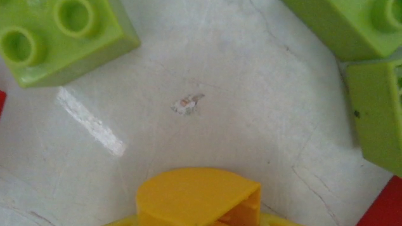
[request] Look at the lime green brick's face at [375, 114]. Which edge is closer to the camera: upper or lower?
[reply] The upper edge
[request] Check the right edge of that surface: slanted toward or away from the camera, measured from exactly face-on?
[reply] Toward the camera
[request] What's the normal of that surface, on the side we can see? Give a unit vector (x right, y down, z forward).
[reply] [-0.95, 0.31, -0.01]
